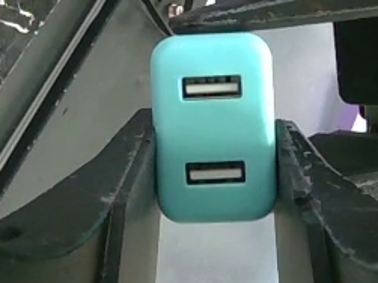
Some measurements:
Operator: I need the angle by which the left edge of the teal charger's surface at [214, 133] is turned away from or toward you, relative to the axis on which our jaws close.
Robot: 2 degrees away from me
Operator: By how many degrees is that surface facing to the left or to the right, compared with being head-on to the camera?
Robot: 3 degrees to the left
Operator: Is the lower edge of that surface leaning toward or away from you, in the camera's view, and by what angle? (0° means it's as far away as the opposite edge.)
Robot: 7 degrees away from me
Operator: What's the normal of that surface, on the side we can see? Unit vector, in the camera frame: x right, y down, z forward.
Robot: [-0.09, 0.14, -0.99]
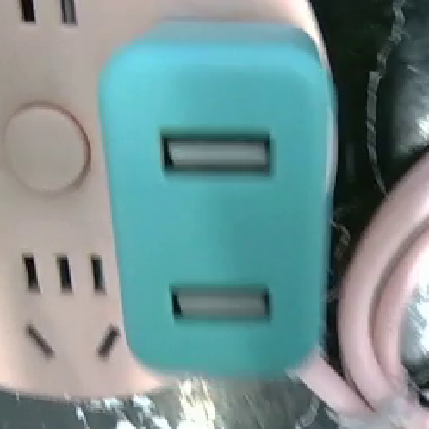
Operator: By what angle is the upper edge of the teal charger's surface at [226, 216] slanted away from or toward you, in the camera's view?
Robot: 16 degrees toward me
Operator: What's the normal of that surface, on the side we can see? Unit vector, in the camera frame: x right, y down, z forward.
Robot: [-0.09, 0.27, -0.96]
